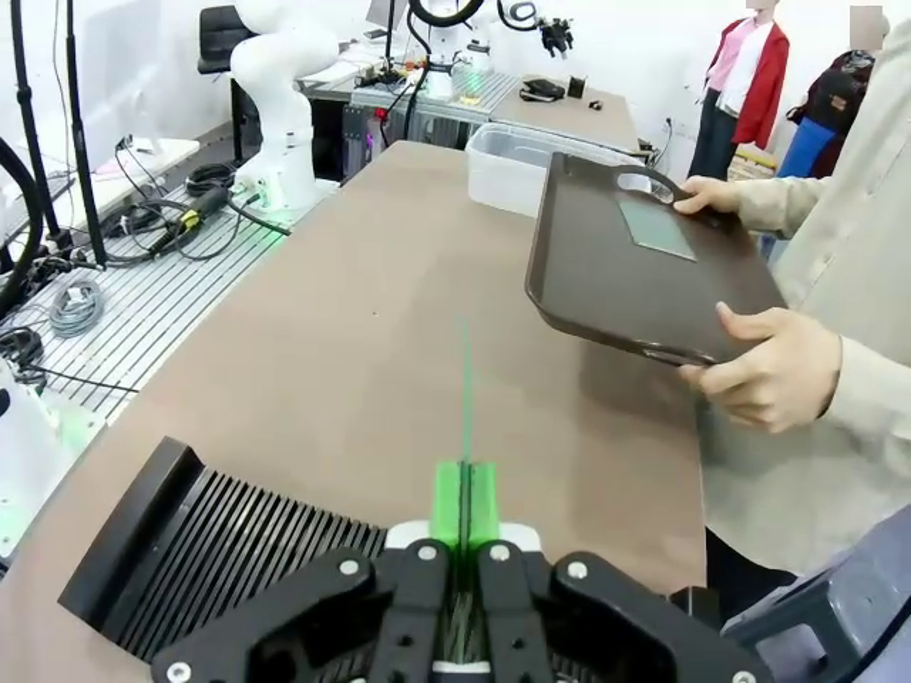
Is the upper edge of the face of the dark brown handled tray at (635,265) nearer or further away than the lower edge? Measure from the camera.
Further away
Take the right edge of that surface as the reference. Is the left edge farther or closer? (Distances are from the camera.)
Closer
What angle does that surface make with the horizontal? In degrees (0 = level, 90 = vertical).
1°
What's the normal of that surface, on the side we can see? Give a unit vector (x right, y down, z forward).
(0.15, -0.75, -0.64)
